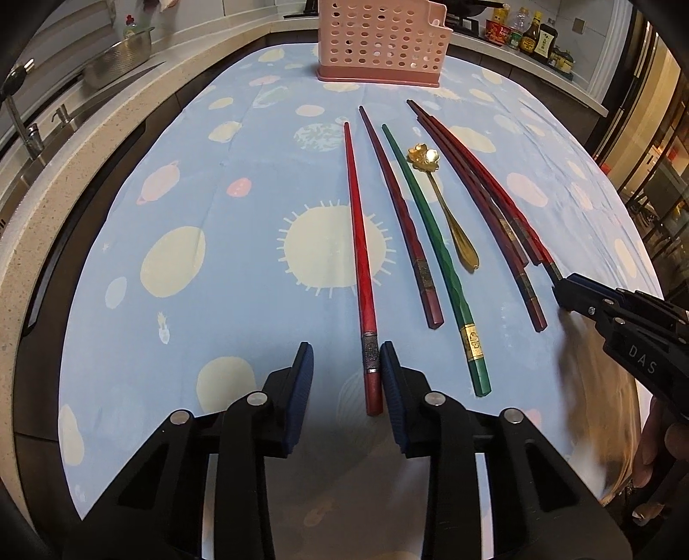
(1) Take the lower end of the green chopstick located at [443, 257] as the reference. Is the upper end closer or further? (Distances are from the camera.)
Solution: further
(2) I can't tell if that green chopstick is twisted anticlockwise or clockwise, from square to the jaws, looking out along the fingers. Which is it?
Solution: anticlockwise
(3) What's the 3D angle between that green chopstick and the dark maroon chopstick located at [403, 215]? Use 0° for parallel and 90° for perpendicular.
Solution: 1 degree
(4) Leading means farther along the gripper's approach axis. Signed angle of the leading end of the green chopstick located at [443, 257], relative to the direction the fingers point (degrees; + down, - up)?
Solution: -47
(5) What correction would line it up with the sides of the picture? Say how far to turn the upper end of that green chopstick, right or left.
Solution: turn it 20 degrees right
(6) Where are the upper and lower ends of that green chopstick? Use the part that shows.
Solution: [383, 124] and [483, 396]
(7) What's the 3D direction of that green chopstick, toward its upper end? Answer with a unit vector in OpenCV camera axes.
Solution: (-0.14, -0.88, 0.45)
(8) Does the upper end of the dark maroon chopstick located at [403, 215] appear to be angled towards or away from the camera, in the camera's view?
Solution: away
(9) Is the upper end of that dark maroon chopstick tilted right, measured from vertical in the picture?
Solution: no
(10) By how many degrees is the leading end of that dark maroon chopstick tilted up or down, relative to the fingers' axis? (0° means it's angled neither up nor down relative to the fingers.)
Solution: 46 degrees up
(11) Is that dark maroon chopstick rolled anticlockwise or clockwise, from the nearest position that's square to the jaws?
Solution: anticlockwise
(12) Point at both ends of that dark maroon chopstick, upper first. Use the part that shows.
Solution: [360, 106] and [437, 328]
